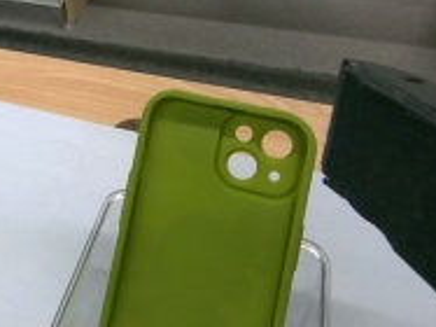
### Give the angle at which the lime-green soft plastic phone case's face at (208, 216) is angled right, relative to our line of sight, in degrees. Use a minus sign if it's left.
-3

